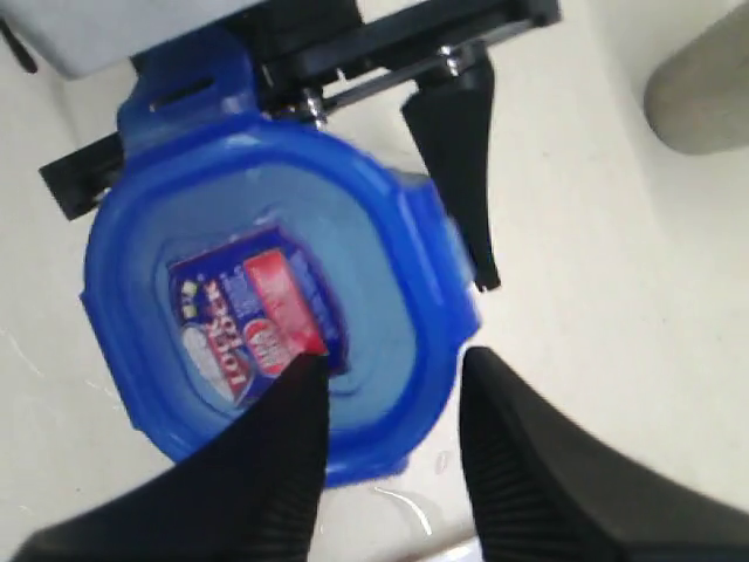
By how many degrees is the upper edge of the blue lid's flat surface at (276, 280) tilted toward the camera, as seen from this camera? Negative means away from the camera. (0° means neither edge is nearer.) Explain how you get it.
Normal (right, down, forward): (-0.16, 0.26, -0.95)
Result: 16
